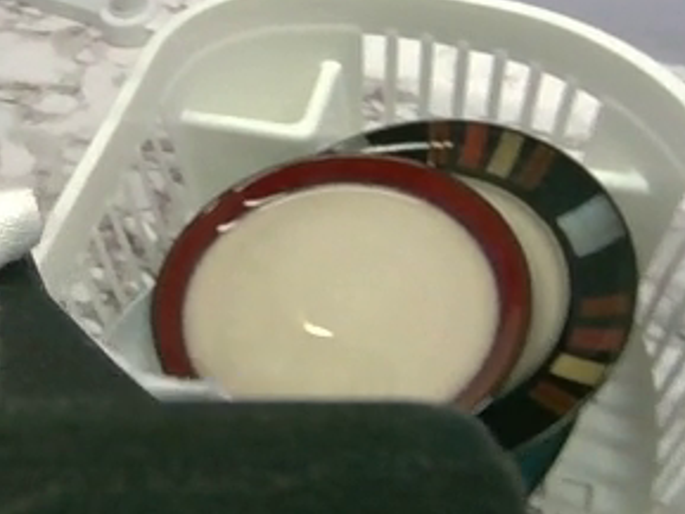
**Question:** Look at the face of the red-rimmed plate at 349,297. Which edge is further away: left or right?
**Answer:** Left.

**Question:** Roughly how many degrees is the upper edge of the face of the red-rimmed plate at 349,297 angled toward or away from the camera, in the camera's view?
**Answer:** Away by 33°.

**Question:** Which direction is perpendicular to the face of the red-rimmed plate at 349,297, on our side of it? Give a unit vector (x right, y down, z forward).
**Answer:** (-0.17, -0.57, -0.81)

